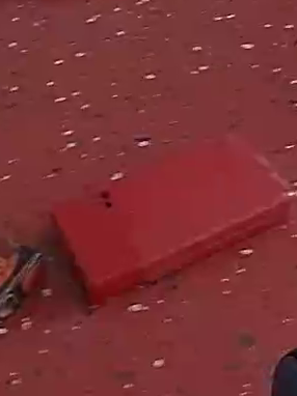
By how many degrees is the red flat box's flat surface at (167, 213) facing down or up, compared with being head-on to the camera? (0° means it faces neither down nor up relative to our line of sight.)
40 degrees up.
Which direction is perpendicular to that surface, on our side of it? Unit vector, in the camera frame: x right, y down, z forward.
(-0.05, -0.66, -0.75)
